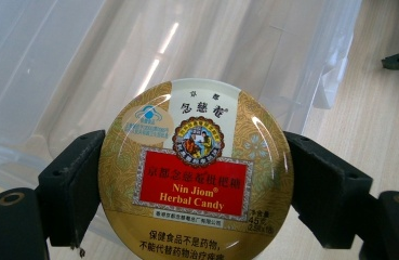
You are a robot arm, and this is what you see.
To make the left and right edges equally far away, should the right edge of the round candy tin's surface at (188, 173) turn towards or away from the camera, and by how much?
turn it towards the camera by 2 degrees
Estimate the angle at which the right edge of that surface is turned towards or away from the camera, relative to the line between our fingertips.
towards the camera by 3 degrees
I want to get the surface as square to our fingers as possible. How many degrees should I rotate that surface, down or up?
turn it down by 21 degrees
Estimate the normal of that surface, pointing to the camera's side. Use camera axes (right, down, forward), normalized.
[0.07, -0.05, -1.00]
